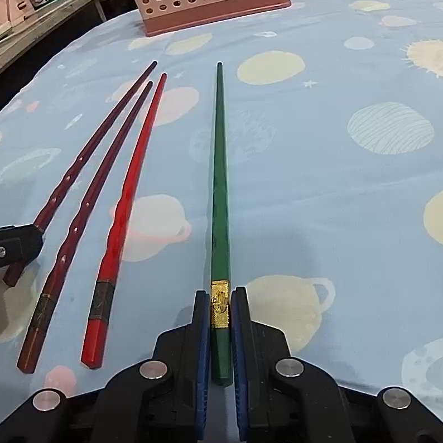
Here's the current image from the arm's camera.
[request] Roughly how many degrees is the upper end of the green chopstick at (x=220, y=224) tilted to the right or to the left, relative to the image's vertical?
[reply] 0°.
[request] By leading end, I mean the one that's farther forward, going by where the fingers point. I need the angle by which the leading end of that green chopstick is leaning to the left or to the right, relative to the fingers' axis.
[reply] Left by 1°.
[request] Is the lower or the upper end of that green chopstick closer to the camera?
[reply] Lower.
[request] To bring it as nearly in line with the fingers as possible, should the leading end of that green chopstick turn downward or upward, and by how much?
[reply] Turn it down by 31°.
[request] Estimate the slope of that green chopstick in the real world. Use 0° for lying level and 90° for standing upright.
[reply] 3°.
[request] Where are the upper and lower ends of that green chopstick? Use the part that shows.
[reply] (x=218, y=63) and (x=221, y=386)
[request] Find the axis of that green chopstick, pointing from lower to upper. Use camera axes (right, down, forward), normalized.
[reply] [-0.01, -0.73, 0.69]
